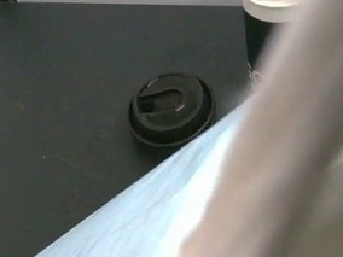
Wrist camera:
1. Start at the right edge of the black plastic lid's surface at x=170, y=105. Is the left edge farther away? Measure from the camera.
Yes.
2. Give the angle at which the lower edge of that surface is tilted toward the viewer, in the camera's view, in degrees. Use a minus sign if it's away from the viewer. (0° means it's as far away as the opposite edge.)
41
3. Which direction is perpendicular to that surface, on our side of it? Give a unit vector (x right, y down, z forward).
(-0.18, -0.61, -0.77)
